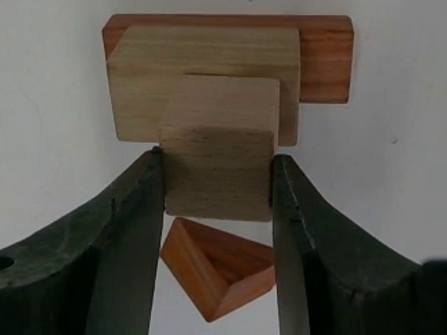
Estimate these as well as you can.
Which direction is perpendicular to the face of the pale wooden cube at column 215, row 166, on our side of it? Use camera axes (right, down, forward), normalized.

x=-0.11, y=0.58, z=-0.81

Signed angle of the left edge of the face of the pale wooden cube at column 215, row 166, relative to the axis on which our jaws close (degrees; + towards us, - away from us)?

-4

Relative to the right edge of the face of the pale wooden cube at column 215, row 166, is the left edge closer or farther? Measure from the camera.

farther

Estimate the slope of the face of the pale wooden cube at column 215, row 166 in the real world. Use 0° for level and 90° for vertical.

3°

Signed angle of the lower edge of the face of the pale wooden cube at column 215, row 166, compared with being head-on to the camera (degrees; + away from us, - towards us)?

36

